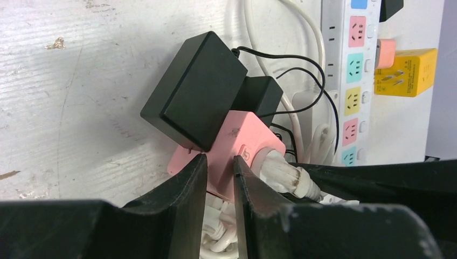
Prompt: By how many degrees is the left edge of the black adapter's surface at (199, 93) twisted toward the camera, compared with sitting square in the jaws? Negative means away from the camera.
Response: 41

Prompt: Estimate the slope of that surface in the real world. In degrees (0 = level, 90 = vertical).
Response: 12°

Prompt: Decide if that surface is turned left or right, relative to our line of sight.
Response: Right

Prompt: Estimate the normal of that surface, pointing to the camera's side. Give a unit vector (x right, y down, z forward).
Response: [0.65, 0.03, -0.76]

